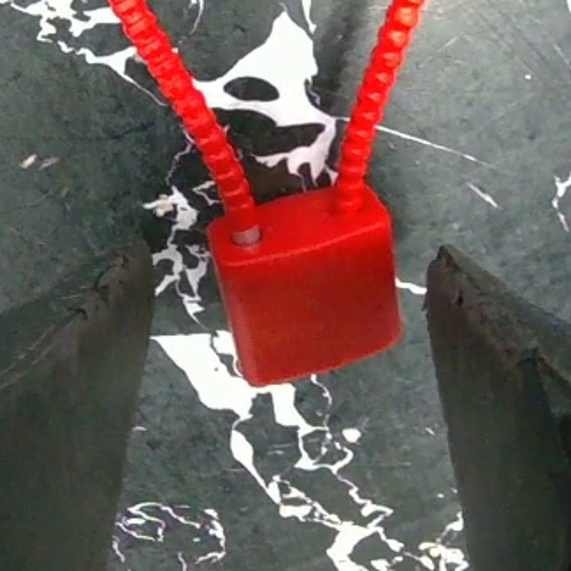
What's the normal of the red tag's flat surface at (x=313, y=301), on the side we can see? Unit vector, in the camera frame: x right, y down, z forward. [0.19, 0.54, -0.82]
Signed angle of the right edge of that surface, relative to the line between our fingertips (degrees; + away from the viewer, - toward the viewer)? 12
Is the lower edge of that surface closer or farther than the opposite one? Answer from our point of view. farther
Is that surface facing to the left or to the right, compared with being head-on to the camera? right
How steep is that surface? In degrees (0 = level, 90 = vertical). 3 degrees
